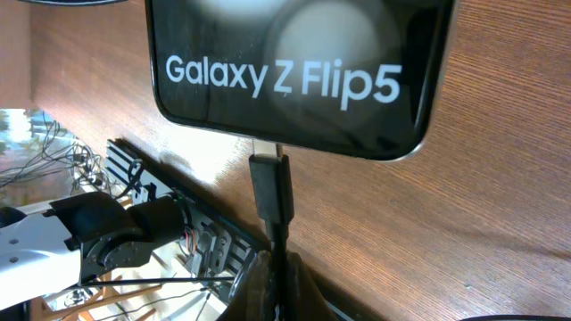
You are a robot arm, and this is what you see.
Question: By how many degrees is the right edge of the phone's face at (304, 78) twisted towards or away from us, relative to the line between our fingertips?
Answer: Towards by 27 degrees

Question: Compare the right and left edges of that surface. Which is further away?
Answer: Left

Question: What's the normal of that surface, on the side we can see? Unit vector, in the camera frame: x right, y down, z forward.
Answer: (-0.45, 0.23, -0.86)

